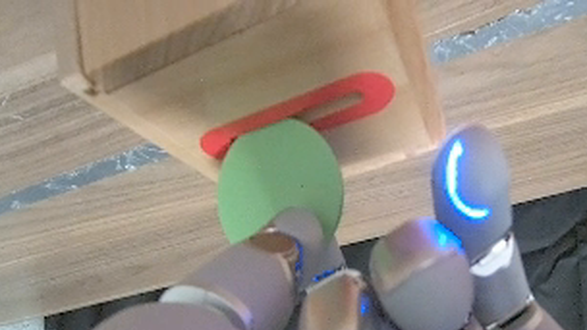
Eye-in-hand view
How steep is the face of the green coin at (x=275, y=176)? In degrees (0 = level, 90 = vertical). 83 deg
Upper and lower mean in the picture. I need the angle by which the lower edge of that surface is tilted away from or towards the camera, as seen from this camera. towards by 16 deg
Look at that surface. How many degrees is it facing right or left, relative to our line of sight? left by 25 deg
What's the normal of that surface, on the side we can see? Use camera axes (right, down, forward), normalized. (-0.37, -0.28, -0.88)
